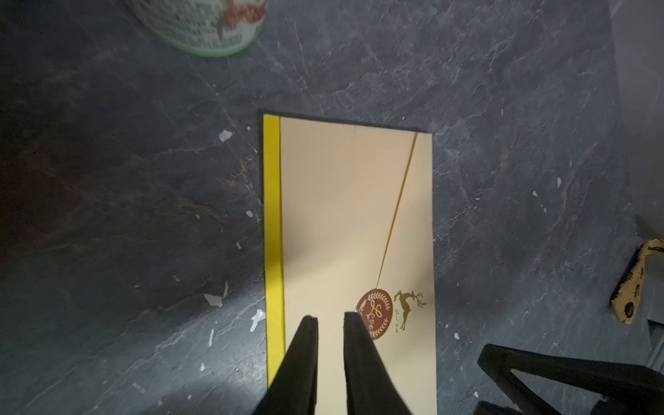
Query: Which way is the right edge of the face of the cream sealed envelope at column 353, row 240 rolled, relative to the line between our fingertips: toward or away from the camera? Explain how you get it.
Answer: Normal (right, down, forward): x=0.39, y=0.04, z=-0.92
Line between the fingertips: x=1.00, y=0.00, z=0.00
Result: away
